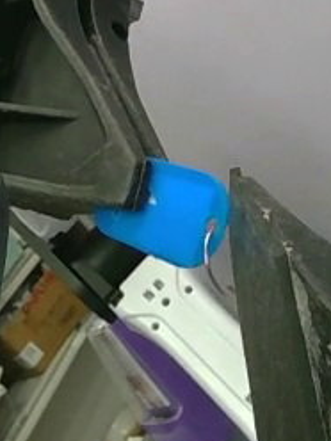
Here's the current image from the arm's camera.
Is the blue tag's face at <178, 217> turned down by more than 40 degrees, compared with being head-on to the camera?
No
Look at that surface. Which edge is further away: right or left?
The left edge
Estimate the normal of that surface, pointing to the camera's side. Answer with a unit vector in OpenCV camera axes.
(-0.65, -0.20, -0.73)
